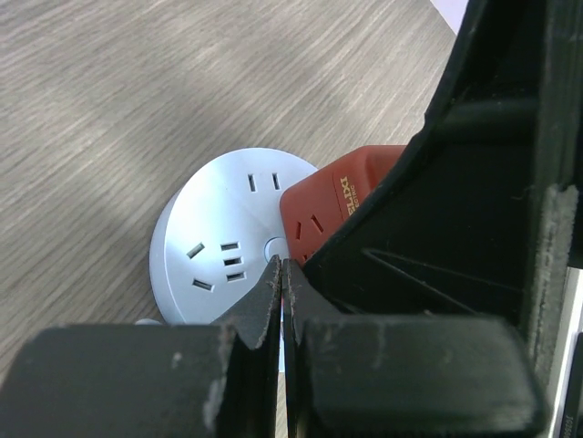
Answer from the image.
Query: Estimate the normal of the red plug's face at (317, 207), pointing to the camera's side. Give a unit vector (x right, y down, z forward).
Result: (-0.82, 0.11, -0.56)
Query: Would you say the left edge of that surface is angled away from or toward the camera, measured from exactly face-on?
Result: away from the camera
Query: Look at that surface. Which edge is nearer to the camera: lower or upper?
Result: the upper edge
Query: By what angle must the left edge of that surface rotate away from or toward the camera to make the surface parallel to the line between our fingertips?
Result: turn it 56° toward the camera
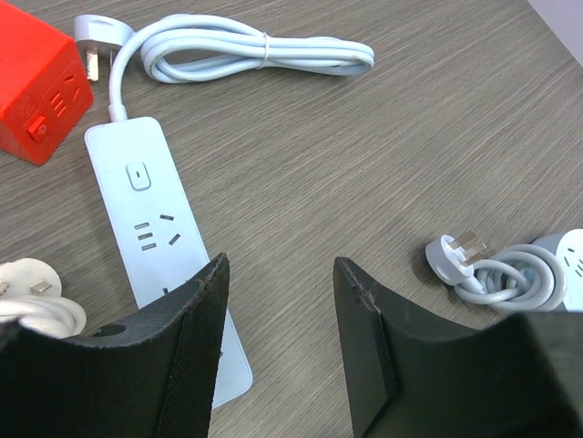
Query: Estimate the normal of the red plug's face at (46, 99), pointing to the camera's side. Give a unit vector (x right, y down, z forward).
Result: (0.90, 0.43, 0.11)
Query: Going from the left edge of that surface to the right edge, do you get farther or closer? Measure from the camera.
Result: farther
